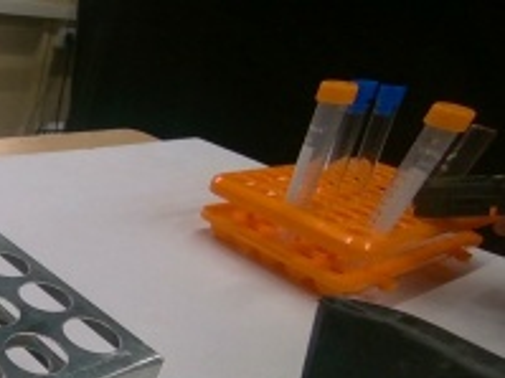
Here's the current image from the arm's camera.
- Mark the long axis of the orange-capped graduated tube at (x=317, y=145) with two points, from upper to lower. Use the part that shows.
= (x=341, y=81) and (x=295, y=204)
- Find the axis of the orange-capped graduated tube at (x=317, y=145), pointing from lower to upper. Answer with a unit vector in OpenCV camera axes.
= x=0.24, y=-0.92, z=-0.30
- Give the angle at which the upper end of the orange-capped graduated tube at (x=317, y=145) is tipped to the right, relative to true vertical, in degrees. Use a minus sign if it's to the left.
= -5
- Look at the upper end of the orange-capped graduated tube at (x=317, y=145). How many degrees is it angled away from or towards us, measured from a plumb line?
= towards by 2°
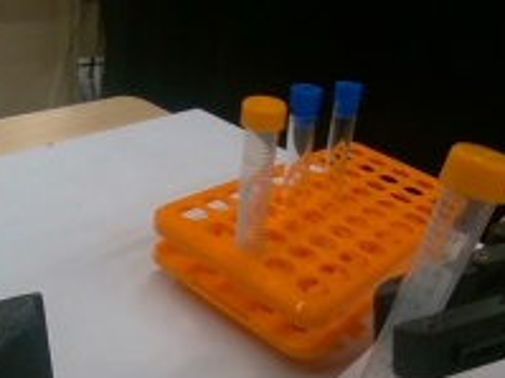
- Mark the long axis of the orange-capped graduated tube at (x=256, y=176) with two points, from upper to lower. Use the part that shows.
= (x=265, y=96) and (x=248, y=252)
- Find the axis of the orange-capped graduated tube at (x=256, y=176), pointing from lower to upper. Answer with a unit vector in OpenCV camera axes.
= x=0.10, y=-0.88, z=-0.46
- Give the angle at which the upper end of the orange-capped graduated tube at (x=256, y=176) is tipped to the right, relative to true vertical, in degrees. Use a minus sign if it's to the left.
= -6
